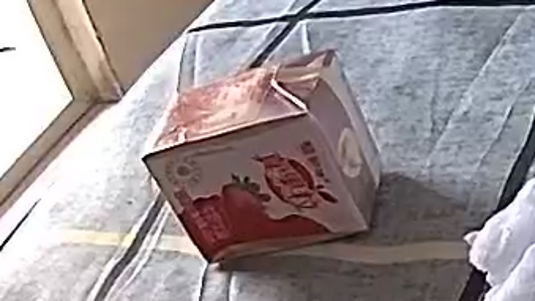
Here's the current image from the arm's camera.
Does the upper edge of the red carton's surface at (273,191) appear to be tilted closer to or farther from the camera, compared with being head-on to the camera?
closer to the camera
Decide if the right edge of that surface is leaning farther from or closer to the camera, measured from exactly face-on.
closer to the camera
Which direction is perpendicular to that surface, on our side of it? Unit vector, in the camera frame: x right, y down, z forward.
(-0.34, 0.59, -0.73)
